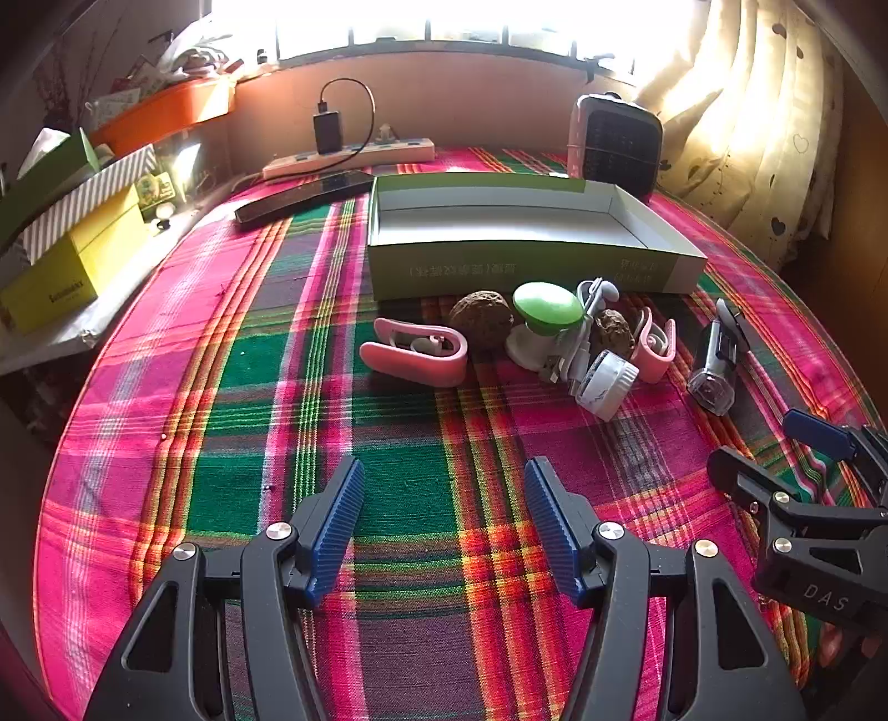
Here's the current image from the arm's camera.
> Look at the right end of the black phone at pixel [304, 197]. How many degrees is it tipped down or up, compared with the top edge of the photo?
19° up
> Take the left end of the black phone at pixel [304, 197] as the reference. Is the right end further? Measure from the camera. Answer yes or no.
yes
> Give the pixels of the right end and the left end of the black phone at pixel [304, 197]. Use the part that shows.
[373, 177] and [237, 223]
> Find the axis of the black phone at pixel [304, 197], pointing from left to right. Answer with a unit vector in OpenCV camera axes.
x=0.79, y=-0.44, z=0.43
